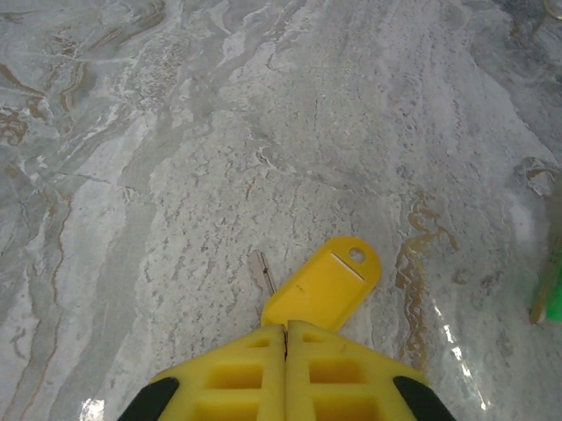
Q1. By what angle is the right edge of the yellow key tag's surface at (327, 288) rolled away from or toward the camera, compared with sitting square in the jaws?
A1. 7° away from the camera

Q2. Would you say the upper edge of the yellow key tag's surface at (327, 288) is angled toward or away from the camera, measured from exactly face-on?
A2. away from the camera

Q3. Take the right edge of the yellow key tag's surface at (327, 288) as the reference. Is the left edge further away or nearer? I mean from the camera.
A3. nearer

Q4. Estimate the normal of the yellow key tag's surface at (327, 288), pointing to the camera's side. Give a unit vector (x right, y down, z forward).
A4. (0.10, -0.57, -0.82)

